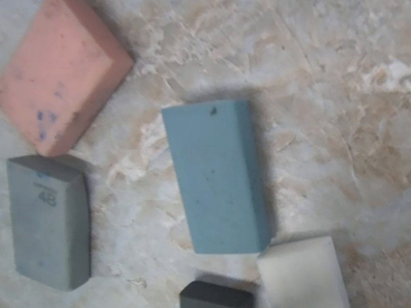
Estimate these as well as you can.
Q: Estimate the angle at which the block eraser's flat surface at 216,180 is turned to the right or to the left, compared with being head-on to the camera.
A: 33° to the left
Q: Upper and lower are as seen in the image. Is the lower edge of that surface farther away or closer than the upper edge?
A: farther away
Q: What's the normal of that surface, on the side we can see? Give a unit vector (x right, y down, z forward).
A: x=-0.55, y=0.20, z=-0.81
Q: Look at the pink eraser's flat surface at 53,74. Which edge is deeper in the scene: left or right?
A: the left edge
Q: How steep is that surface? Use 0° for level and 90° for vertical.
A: 1°
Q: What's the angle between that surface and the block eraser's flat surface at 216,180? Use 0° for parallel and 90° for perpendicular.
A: 1°
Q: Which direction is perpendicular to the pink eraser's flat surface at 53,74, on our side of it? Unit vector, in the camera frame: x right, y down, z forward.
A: x=-0.54, y=0.21, z=-0.82
